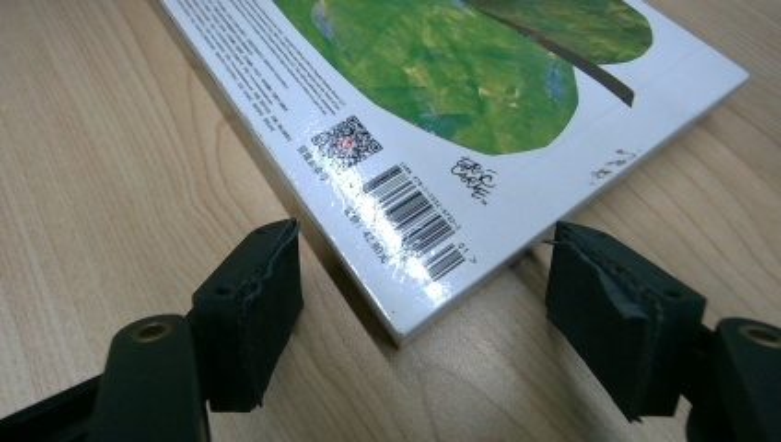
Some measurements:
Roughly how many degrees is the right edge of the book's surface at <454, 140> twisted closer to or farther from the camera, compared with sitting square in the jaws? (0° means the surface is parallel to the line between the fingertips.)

3° closer.

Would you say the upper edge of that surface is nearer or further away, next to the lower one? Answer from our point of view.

Further away.

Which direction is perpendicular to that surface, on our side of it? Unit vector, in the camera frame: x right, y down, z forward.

x=-0.04, y=-0.40, z=-0.91

